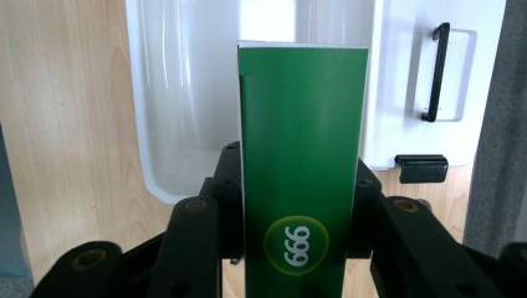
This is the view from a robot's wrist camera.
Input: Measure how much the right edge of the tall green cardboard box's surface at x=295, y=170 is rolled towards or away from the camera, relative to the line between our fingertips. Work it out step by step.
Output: Normal (right, down, forward): [0.02, 0.29, -0.96]
Line between the fingertips: [1.00, 0.01, 0.01]
Result: 1° away
